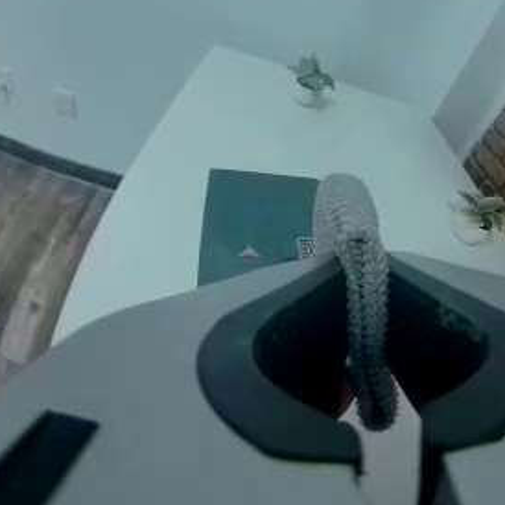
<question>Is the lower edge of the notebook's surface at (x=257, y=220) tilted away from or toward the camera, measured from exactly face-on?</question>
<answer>Toward.</answer>
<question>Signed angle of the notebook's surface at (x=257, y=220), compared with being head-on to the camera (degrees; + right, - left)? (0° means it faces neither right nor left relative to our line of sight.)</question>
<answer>10</answer>
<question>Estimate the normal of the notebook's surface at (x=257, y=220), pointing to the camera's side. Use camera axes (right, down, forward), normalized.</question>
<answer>[0.12, -0.48, -0.87]</answer>
